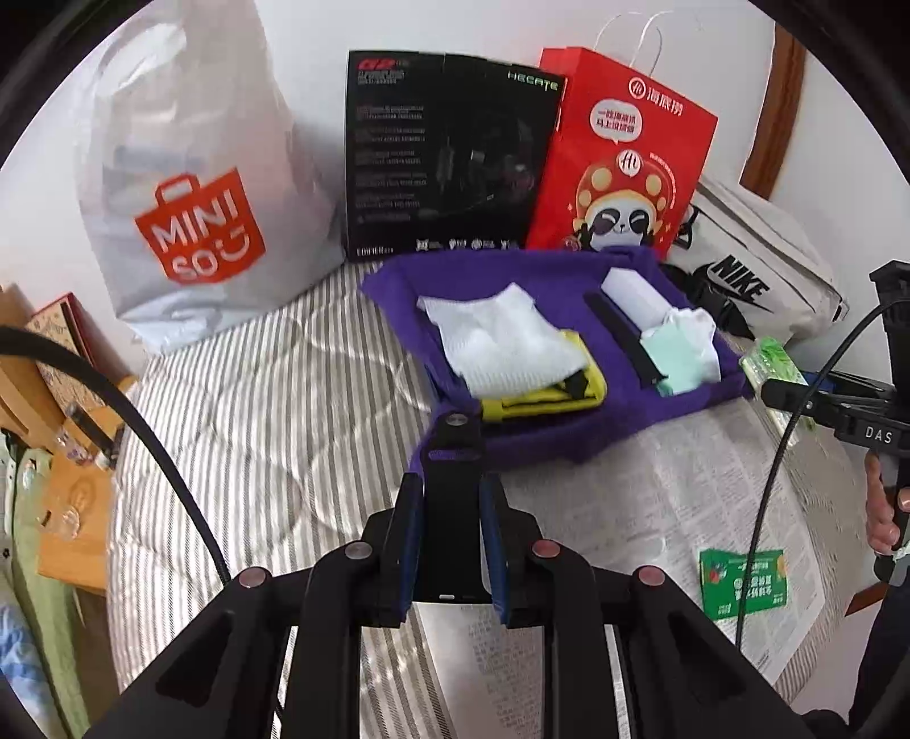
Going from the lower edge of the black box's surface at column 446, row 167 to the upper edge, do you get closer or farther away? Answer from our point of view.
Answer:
closer
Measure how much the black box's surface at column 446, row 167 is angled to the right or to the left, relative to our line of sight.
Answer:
15° right
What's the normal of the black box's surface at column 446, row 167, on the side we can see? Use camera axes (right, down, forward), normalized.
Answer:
(0.26, 0.73, -0.63)
